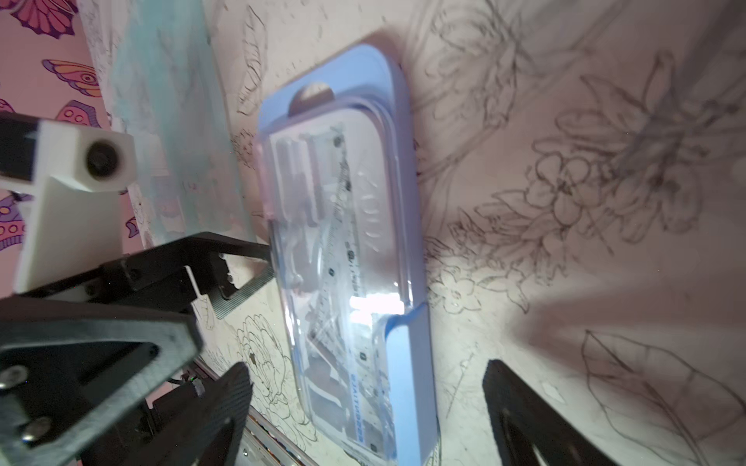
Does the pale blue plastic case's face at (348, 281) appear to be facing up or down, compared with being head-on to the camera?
down
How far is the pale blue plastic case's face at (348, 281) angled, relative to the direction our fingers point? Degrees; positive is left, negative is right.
38
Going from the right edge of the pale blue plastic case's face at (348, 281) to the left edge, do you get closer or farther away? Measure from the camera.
farther away
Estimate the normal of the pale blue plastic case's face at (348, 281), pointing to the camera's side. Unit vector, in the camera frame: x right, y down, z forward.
[-0.59, 0.21, -0.78]
